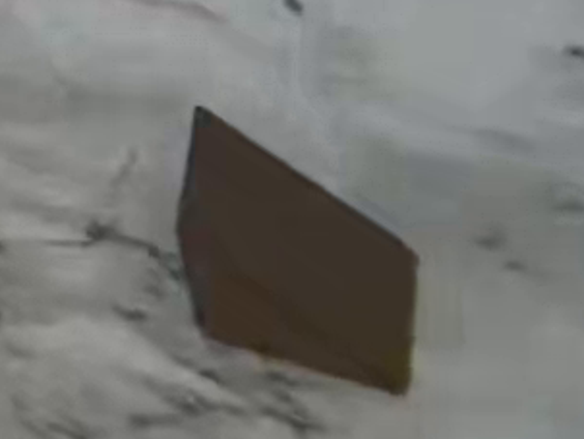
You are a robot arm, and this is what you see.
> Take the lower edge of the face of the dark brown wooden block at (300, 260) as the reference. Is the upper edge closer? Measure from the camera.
No
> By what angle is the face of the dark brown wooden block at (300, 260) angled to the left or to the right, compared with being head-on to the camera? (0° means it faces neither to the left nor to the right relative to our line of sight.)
46° right
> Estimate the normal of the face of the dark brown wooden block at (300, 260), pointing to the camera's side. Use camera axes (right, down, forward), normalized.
(0.69, -0.32, -0.66)
